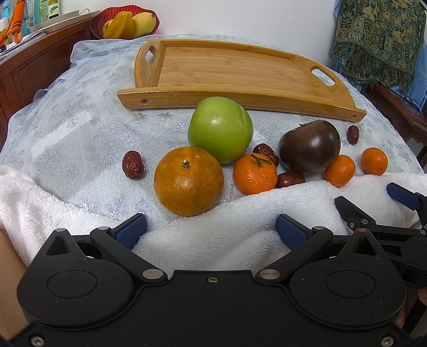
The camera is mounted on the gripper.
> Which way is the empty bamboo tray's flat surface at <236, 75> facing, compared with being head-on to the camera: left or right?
Right
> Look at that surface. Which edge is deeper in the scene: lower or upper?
Upper
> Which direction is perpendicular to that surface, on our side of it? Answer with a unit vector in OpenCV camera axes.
(0.12, -0.63, -0.77)
